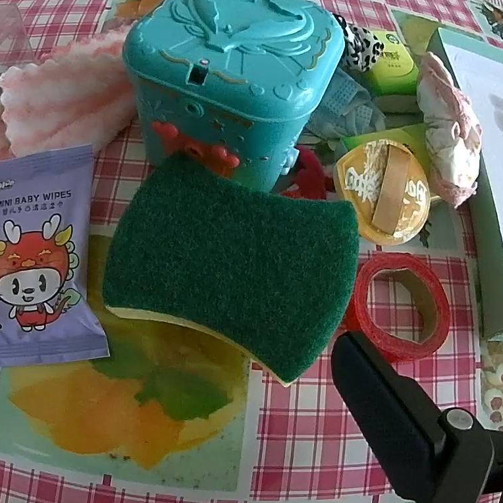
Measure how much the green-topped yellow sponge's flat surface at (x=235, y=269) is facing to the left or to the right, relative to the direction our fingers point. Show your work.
Normal (right, down, forward): (-0.02, -0.31, -0.95)
Fingers: (-0.23, -0.34, 0.91)
Result: Left by 18°
